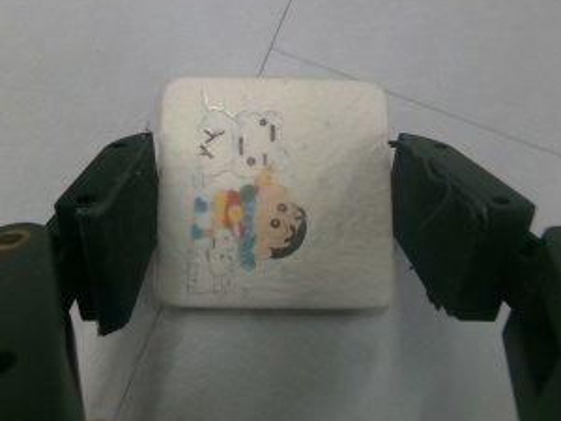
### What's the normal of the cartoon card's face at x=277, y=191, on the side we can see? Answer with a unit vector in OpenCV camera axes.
x=0.11, y=-0.15, z=-0.98

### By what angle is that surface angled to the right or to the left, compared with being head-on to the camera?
6° to the right

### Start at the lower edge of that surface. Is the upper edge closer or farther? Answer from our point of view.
Farther

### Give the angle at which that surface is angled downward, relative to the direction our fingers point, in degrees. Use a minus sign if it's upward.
-27

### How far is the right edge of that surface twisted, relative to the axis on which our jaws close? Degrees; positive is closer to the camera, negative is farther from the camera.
-1

